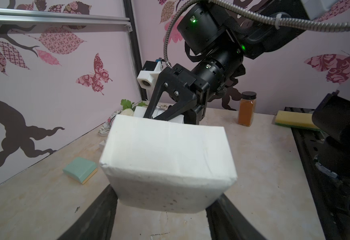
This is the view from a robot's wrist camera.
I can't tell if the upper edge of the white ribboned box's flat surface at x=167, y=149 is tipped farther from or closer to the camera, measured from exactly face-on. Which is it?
Farther from the camera

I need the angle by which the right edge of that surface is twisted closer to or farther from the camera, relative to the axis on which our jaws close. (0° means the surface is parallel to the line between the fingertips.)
1° farther from the camera

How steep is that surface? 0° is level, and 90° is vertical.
26°

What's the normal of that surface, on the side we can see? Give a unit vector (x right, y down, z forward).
[0.11, -0.61, -0.79]

